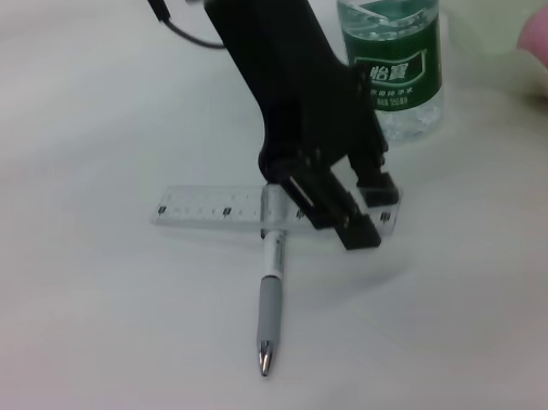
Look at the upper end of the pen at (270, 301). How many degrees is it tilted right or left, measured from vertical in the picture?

4° right

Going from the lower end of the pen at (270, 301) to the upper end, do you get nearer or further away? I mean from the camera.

further away

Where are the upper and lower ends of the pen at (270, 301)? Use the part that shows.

(276, 230) and (265, 376)

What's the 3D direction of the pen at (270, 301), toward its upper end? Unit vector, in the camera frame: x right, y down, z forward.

(0.06, -0.75, 0.66)

